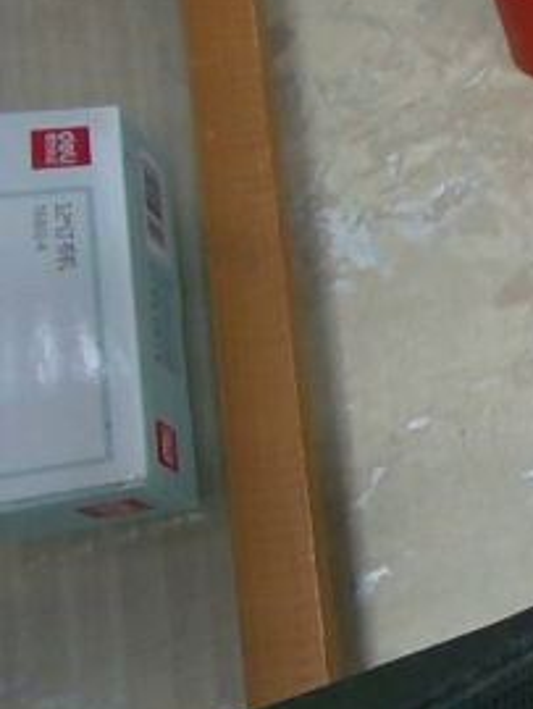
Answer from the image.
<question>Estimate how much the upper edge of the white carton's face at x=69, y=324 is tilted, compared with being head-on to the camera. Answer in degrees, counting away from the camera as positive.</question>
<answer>23</answer>
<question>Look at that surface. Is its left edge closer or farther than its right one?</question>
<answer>Farther.</answer>
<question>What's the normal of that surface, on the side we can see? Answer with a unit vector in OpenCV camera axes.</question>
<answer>(-0.30, -0.34, -0.89)</answer>
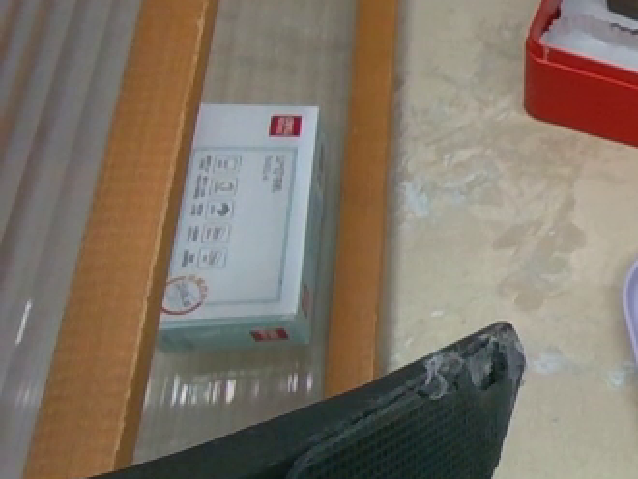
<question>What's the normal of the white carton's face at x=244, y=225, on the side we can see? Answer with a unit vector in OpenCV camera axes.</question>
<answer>(-0.17, -0.45, -0.87)</answer>
